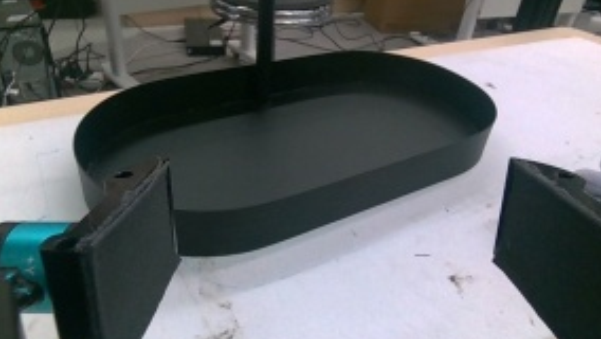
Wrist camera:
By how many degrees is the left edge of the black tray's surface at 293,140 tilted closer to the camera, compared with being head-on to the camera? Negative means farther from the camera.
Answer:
8
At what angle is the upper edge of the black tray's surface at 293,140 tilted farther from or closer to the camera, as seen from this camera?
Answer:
Farther from the camera by 58°.
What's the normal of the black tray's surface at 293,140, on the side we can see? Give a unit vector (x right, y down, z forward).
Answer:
[0.08, -0.81, -0.58]
